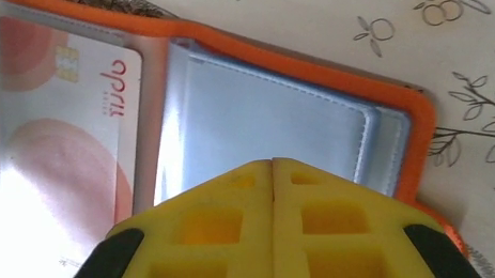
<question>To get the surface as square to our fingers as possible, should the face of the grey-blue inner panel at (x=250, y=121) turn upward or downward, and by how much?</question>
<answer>Turn it 15° downward.</answer>
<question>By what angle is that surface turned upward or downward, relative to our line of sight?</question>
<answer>25° downward.</answer>
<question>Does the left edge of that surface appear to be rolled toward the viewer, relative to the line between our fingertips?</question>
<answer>No.</answer>
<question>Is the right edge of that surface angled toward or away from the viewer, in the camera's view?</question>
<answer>Toward the viewer.</answer>
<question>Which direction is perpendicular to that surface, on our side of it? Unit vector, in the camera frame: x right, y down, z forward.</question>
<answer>[-0.43, 0.41, -0.81]</answer>
